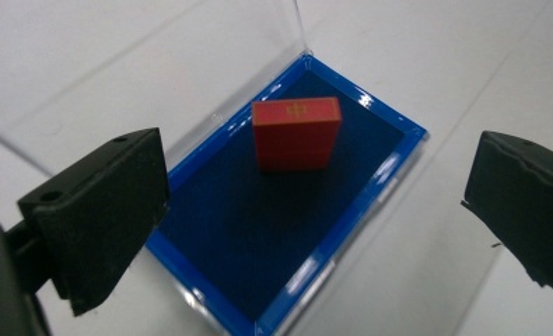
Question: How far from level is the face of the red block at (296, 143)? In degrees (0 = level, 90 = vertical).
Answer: 89 degrees

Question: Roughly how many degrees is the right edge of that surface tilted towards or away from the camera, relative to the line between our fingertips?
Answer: 4 degrees away

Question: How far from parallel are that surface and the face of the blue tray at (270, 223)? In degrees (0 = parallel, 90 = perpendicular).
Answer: 89 degrees

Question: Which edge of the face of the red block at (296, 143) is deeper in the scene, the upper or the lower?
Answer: lower

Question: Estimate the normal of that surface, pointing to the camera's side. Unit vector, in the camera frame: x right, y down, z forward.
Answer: x=0.04, y=0.89, z=-0.45

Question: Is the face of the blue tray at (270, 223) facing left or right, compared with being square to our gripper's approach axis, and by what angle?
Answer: 3 degrees right

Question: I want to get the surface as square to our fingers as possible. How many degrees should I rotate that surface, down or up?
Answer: turn it 43 degrees down

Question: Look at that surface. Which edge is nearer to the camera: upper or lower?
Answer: lower

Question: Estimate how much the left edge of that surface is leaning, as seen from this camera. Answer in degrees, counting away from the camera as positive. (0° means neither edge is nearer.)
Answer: 2

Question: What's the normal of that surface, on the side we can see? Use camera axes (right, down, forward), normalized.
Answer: x=-0.02, y=-0.43, z=-0.90

